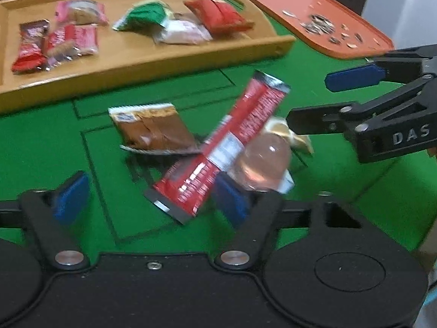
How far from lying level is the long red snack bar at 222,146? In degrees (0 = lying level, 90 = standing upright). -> 11 deg
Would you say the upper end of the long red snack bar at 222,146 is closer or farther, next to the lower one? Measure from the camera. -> farther
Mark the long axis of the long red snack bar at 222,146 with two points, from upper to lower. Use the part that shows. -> 278,77 and 161,212
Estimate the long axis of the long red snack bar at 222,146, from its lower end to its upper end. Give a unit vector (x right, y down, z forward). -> x=0.58, y=-0.68, z=0.45
